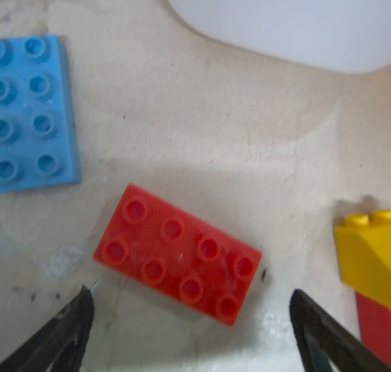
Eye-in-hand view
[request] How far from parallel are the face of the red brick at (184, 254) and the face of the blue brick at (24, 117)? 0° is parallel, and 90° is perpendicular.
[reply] 3 degrees.
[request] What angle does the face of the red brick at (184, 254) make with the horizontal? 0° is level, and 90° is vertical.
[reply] 3 degrees.
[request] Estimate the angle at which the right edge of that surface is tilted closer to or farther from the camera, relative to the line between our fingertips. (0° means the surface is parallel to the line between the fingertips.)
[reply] 8 degrees farther.
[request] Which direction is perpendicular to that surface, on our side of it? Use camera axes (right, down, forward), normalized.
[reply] [0.16, -0.08, -0.98]
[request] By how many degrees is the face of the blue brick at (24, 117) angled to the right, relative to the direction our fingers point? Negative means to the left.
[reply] 7
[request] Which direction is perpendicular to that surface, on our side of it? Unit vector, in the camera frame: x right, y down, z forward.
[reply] [0.14, -0.04, -0.99]
